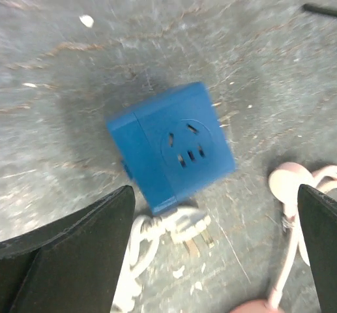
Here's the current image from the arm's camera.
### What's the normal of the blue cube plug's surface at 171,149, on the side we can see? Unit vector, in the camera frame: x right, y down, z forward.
(0.23, 0.16, -0.96)

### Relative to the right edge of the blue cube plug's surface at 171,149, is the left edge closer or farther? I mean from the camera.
Closer

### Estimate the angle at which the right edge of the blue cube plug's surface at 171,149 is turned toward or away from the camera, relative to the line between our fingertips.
23 deg away from the camera

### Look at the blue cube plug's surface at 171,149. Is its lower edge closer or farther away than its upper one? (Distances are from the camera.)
Farther away

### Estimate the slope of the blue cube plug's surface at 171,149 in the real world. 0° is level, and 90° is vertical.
2 deg

